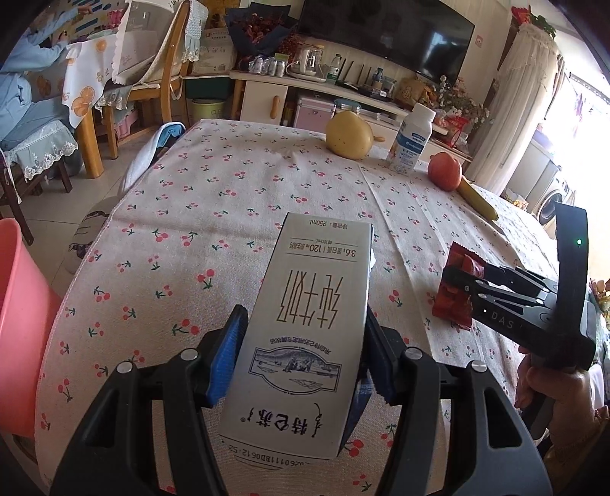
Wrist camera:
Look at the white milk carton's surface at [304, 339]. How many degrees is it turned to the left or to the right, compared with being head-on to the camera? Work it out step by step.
Normal (right, down, forward): [-0.02, -0.62, -0.79]
Result: 1° to the left
